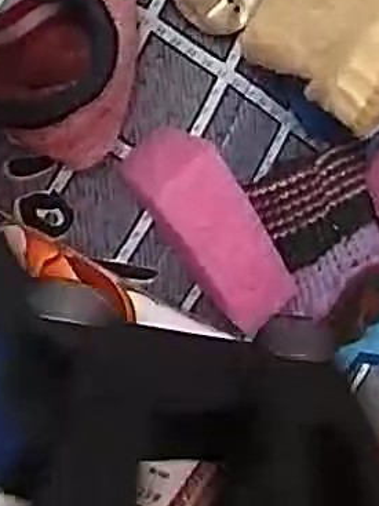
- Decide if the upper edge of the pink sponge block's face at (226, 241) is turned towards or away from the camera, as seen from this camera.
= Towards the camera.
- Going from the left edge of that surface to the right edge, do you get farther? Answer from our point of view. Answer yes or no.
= Yes.
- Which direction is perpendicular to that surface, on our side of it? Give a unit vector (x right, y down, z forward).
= (0.44, 0.29, -0.85)
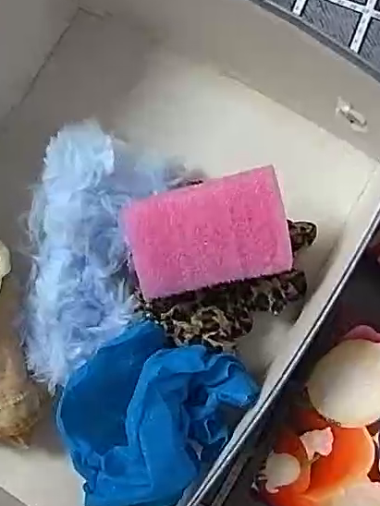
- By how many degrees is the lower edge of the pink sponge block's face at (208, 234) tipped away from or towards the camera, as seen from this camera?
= 6 degrees away from the camera.
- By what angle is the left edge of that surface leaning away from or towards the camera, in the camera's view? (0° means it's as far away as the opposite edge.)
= 4 degrees away from the camera.
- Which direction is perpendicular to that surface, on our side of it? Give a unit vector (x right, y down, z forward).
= (-0.11, 0.14, -0.98)
